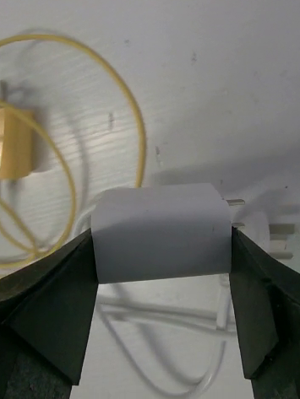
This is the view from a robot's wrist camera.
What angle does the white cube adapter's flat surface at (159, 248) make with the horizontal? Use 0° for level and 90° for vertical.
11 degrees.
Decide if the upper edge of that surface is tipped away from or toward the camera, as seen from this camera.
Toward the camera.
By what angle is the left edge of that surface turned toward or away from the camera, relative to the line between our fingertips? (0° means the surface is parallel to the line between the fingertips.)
5 degrees toward the camera.
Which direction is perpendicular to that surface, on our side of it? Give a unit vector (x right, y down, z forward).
x=-0.01, y=0.18, z=-0.98
